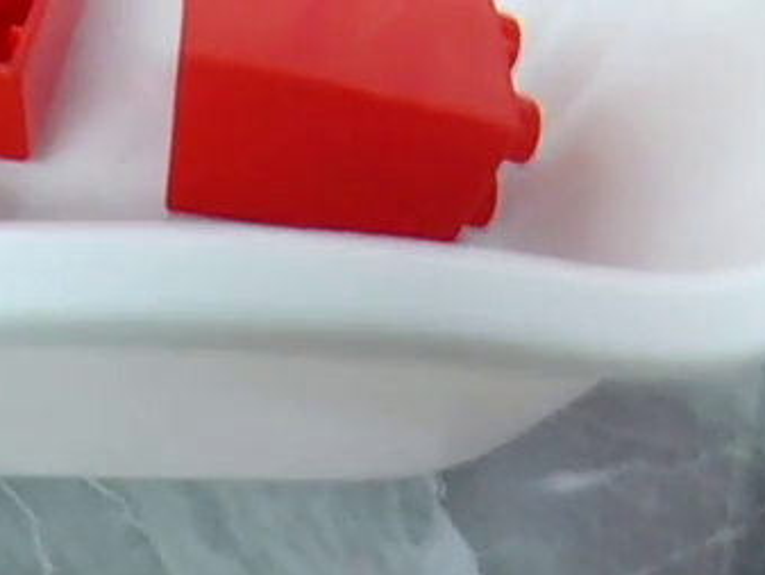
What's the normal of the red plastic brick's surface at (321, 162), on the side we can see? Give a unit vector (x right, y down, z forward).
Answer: (-0.03, 0.84, -0.54)
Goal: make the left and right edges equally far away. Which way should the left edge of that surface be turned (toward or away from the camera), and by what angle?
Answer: Turn it 3° toward the camera.
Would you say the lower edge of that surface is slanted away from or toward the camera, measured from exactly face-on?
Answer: Away from the camera.
